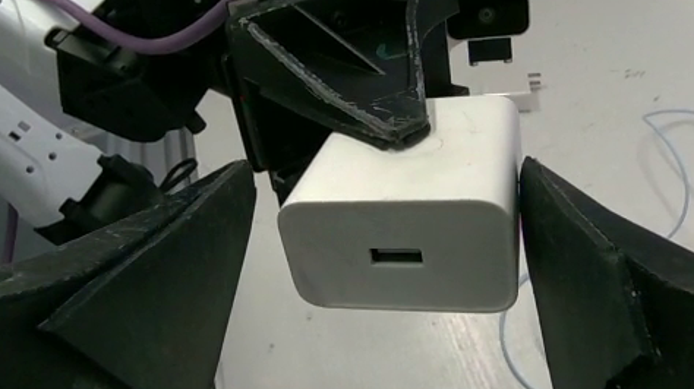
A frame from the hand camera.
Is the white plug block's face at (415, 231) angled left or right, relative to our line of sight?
Left.
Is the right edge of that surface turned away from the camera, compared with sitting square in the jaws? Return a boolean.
False
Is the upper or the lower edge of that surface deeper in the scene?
Lower.
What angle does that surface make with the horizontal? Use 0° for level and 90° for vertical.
67°.
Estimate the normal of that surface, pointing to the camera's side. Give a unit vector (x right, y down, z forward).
(-0.28, 0.48, -0.83)
